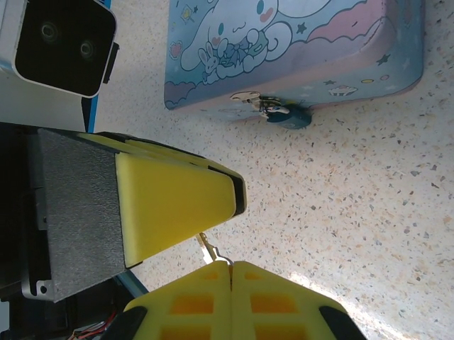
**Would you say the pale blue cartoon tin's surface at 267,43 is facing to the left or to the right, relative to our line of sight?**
to the left

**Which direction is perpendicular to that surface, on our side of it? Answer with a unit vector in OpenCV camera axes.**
[-0.73, -0.06, -0.68]

